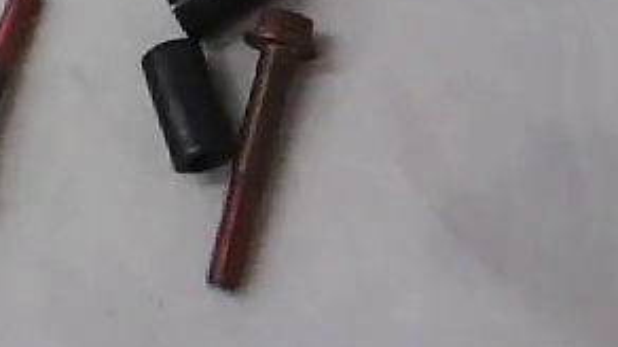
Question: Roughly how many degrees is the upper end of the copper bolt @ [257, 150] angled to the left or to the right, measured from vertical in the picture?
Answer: to the right by 14°

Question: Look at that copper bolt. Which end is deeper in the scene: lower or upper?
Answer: the upper end

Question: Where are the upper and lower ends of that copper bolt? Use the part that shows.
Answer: [291, 10] and [223, 288]

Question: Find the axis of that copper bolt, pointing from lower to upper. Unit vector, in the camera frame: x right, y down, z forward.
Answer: [0.22, -0.96, 0.19]

